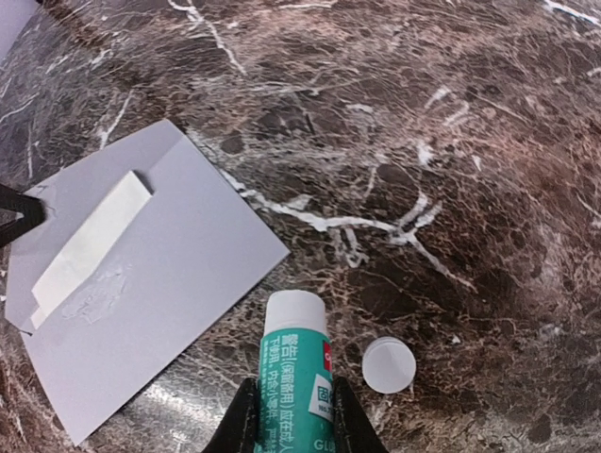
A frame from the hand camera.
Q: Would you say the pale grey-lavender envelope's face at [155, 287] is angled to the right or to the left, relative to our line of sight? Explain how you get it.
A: Normal (right, down, forward): (-0.19, -0.23, -0.96)
Result: Left.
